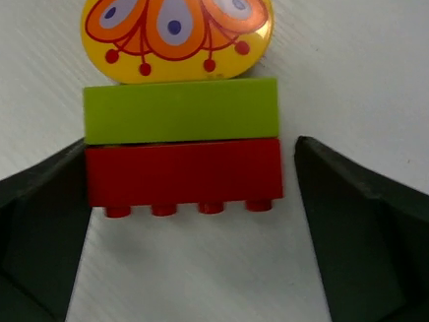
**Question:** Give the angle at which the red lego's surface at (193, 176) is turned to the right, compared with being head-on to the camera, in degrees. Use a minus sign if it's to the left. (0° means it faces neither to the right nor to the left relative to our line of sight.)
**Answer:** -4

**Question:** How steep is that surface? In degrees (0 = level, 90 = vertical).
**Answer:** 1 deg

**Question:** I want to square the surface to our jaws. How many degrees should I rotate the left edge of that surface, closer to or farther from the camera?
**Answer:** turn it 3 deg closer to the camera

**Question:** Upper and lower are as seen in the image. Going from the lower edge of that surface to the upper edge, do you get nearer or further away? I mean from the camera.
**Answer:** nearer

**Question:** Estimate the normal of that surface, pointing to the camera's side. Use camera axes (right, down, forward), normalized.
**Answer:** [-0.02, 0.18, -0.98]

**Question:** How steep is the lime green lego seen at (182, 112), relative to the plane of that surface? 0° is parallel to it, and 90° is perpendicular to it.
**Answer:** 0 deg

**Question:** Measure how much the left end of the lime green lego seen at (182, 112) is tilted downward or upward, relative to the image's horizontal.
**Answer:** 2 deg downward

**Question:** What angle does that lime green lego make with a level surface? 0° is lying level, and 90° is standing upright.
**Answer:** 0 deg

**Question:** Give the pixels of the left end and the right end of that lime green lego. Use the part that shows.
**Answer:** (84, 116) and (278, 109)

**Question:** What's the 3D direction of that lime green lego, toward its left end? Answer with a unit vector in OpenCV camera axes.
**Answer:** [-1.00, 0.03, 0.03]

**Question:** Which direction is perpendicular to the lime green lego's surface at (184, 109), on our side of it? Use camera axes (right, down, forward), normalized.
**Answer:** [-0.03, 0.14, -0.99]

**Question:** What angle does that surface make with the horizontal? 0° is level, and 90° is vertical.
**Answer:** 1 deg

